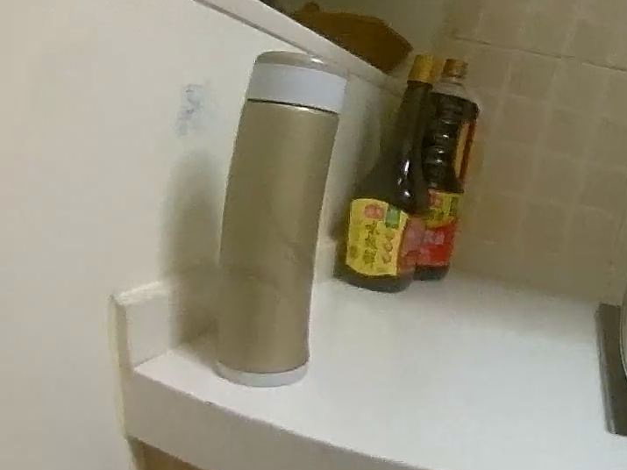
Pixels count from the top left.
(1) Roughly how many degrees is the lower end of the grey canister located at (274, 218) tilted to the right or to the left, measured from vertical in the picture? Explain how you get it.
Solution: Ends: lower (269, 386); upper (306, 54)
Result: 6° left
